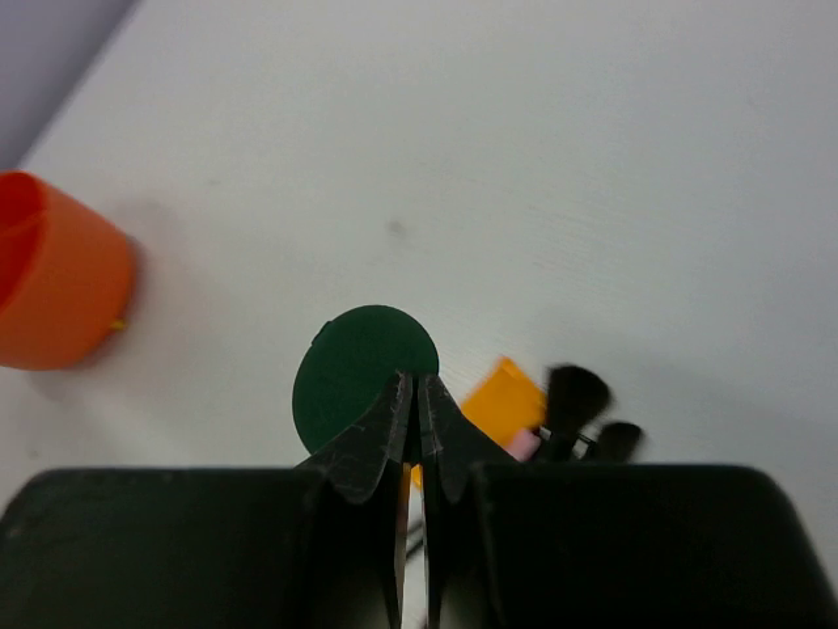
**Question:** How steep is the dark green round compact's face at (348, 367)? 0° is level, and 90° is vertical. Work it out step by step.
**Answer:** Normal (right, down, forward): x=-0.25, y=-0.22, z=-0.94
Up: x=-0.32, y=-0.32, z=-0.89
Result: 8°

